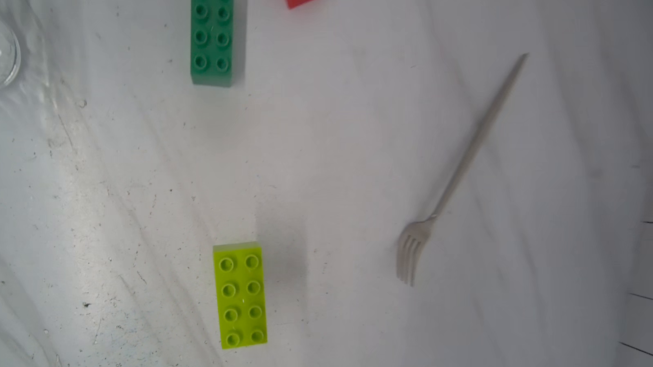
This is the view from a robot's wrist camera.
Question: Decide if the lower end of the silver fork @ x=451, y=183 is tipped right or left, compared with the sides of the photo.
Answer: left

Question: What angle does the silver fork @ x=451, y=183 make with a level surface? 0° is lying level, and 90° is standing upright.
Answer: 0 degrees

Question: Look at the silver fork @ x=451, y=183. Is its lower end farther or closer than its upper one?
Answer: closer

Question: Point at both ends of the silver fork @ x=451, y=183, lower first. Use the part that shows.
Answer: x=394, y=277 and x=529, y=54

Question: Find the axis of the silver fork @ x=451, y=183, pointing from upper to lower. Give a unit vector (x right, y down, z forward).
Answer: (-0.49, 0.85, -0.20)

